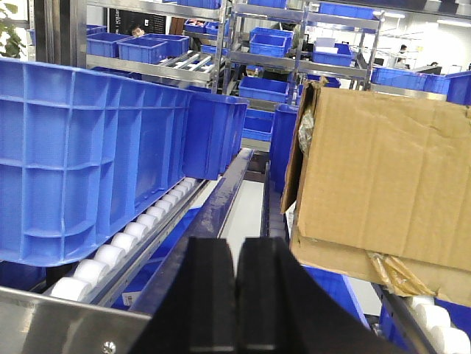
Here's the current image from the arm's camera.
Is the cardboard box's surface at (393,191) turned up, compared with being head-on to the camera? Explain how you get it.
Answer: Normal (right, down, forward): [-0.20, 0.14, -0.97]
Result: nope
